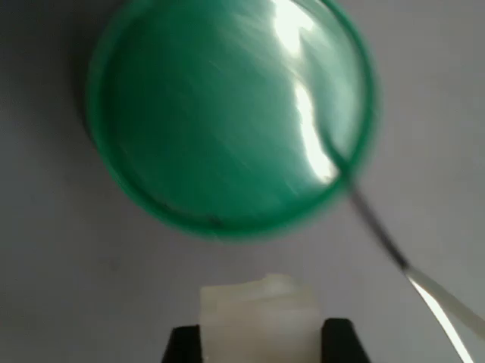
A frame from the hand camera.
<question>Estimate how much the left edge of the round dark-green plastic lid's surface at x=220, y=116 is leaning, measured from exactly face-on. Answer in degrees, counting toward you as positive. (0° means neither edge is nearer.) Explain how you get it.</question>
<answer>Normal (right, down, forward): (0.04, 0.46, -0.89)
Result: 0</answer>
